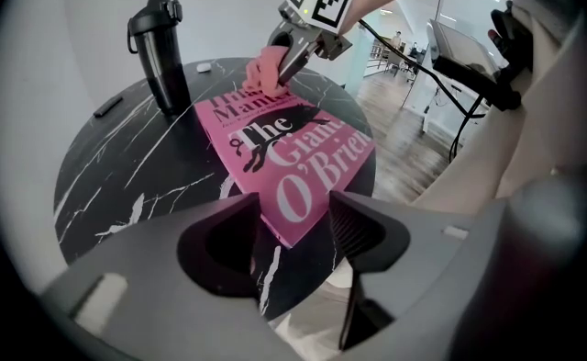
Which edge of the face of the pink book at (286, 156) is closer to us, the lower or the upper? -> lower
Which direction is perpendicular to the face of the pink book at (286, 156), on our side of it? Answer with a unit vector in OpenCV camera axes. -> (0.09, -0.47, -0.88)
